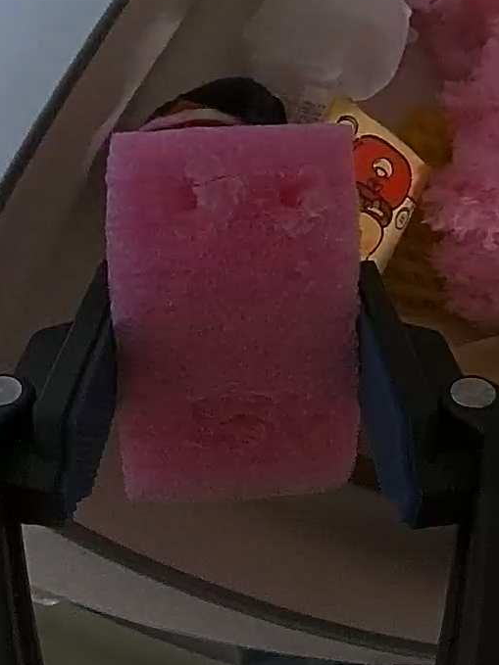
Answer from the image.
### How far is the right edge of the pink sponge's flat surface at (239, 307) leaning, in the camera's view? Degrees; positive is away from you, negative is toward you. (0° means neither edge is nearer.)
6

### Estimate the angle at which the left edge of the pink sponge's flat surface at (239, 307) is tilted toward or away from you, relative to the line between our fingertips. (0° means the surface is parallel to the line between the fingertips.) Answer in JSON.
{"direction": "toward", "degrees": 5}

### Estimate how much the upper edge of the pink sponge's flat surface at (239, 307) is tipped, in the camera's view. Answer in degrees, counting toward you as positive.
12

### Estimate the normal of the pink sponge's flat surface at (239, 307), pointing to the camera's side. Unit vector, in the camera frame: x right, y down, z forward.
x=0.12, y=0.24, z=-0.96

